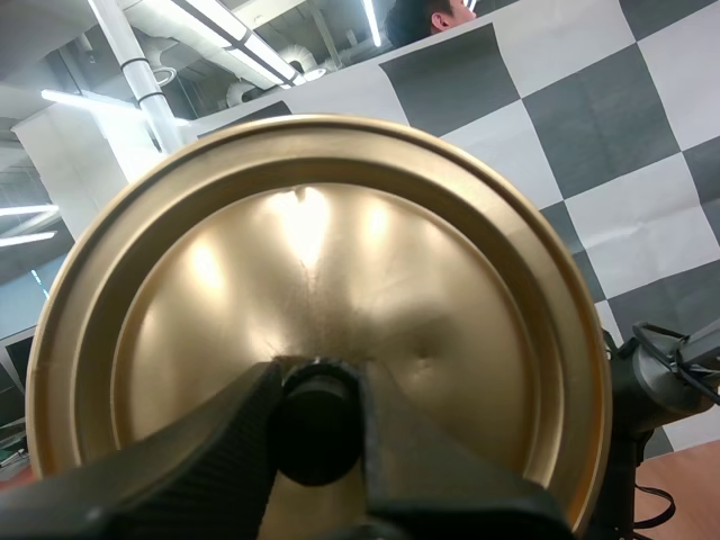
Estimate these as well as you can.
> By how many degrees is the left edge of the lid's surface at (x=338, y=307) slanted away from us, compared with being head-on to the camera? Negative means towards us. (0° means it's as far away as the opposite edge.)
4
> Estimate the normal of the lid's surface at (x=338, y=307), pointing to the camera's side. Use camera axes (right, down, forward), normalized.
(-0.03, -0.03, -1.00)
